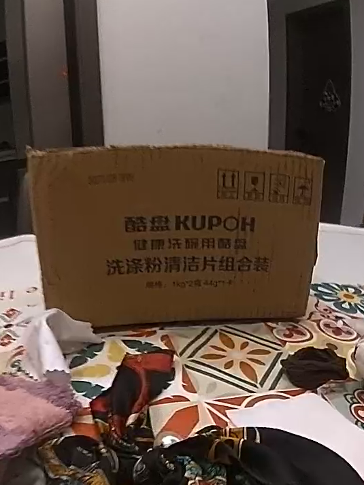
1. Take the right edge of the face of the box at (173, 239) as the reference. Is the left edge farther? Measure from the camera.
no
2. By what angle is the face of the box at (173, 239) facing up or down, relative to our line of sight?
15 degrees down
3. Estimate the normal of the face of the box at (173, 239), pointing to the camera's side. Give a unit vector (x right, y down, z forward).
x=0.21, y=0.26, z=-0.94
